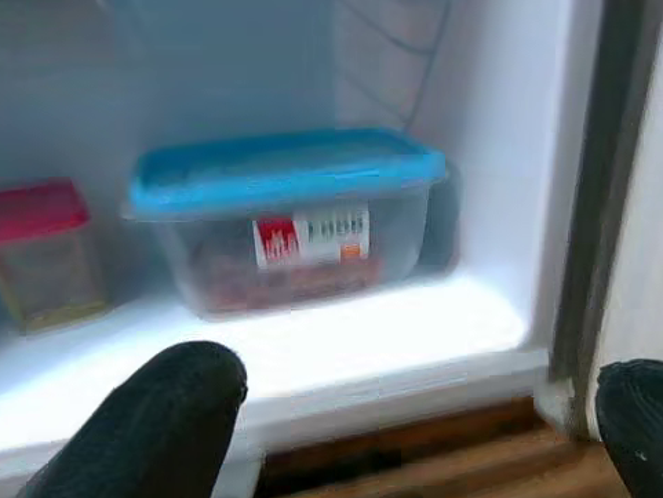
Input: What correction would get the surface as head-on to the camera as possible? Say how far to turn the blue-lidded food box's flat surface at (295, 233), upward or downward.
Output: turn it up by 27 degrees
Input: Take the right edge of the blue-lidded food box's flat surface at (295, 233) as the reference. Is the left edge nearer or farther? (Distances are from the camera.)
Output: nearer
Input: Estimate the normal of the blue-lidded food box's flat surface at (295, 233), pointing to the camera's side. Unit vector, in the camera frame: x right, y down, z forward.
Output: (0.23, 0.47, -0.85)
